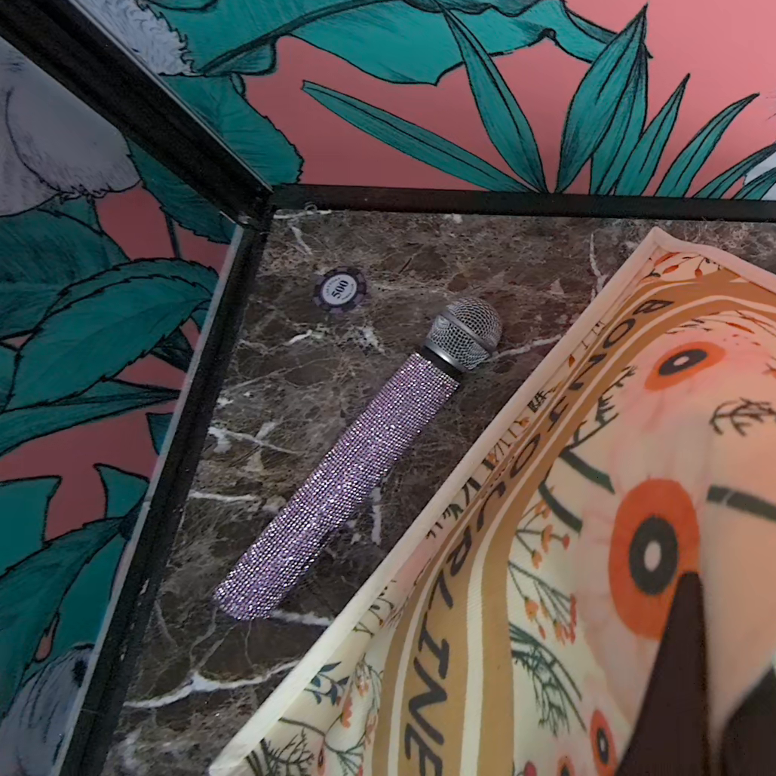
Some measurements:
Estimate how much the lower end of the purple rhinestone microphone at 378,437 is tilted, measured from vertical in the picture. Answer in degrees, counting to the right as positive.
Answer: -40
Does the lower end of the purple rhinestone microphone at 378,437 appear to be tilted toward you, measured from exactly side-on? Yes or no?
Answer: No
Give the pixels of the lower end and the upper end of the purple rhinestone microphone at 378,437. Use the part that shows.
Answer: 229,615 and 488,306
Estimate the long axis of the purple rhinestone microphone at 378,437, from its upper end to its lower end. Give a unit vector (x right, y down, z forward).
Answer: [-0.61, 0.79, 0.08]
